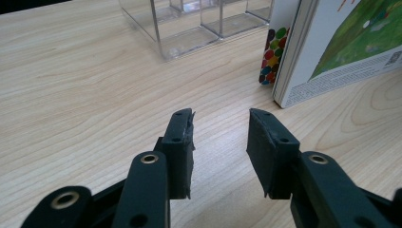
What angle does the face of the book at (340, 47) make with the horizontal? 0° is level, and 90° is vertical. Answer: 85°
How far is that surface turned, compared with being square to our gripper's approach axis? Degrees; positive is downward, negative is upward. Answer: 25
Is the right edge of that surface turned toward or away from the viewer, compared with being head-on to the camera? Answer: away
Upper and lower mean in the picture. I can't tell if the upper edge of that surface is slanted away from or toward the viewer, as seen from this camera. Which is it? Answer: toward
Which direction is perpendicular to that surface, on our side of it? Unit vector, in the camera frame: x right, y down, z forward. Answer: [0.37, 0.62, -0.69]
